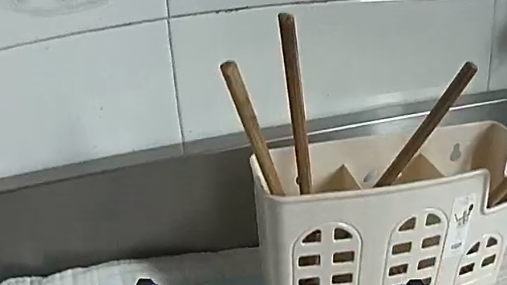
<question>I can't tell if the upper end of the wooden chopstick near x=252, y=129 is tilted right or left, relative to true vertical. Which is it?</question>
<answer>left</answer>
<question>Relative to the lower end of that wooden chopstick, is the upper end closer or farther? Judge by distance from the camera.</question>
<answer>closer</answer>
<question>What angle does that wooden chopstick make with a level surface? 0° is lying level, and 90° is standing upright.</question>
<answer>66°</answer>
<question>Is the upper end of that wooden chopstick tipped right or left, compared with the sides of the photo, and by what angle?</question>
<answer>left by 21°</answer>
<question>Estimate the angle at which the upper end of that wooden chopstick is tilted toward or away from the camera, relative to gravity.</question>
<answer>toward by 21°</answer>
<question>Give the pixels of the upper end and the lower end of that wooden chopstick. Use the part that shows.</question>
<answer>x=226, y=61 and x=278, y=196</answer>
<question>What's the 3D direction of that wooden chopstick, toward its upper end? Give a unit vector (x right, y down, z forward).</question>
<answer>[-0.25, -0.64, -0.72]</answer>
